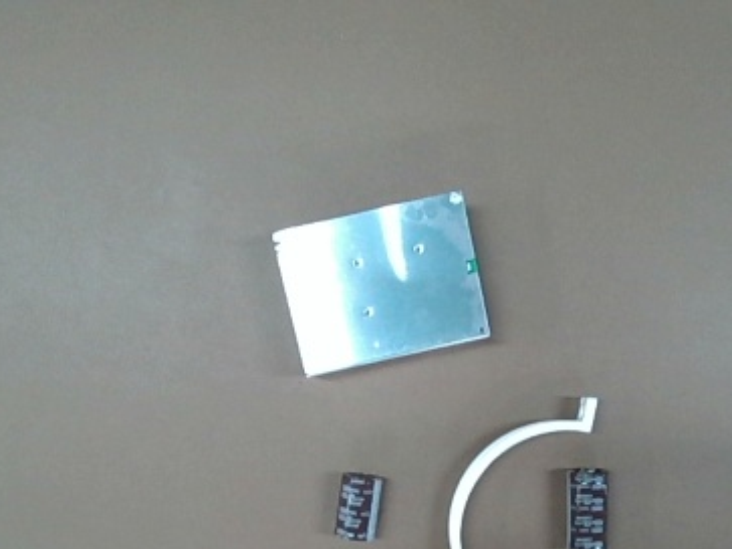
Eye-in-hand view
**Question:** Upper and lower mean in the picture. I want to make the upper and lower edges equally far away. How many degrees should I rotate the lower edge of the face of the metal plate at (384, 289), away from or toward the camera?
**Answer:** turn it away from the camera by 3 degrees

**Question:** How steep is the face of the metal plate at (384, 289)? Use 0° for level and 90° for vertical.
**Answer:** 2 degrees

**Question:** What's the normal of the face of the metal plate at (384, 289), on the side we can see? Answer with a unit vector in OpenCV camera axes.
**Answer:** [-0.01, -0.07, -1.00]

